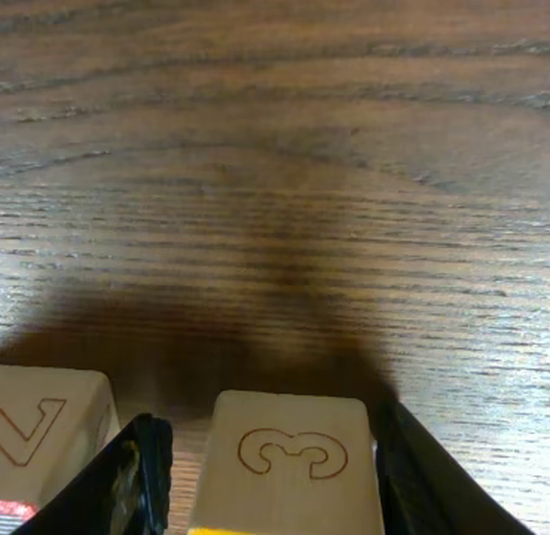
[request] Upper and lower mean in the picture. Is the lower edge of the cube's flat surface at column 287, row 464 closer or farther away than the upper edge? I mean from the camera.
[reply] closer
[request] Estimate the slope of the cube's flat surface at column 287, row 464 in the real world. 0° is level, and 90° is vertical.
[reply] 84°
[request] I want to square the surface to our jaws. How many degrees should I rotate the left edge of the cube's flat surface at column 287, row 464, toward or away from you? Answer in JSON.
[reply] {"turn": "toward", "degrees": 1}
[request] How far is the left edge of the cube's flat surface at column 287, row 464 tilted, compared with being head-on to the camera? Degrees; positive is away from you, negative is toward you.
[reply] -3
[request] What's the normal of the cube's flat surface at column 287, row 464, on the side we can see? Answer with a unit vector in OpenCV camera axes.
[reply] (0.01, -0.84, -0.54)
